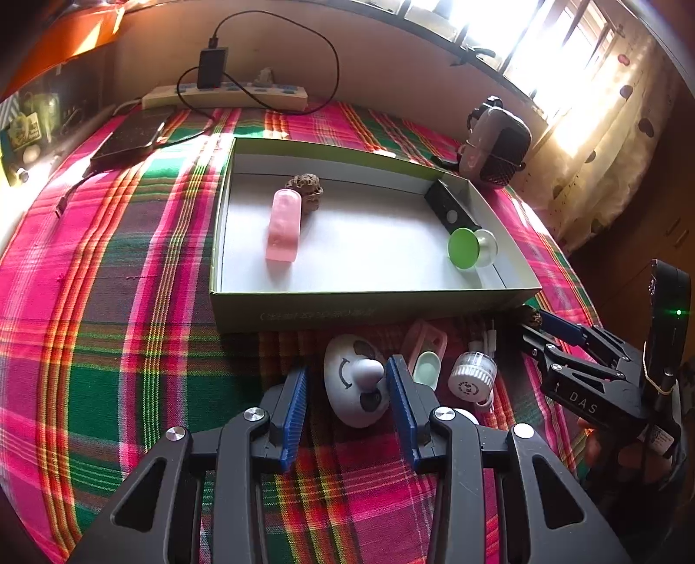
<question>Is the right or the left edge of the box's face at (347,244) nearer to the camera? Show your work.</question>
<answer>Normal (right, down, forward): (0.31, -0.57, -0.76)
Result: left</answer>
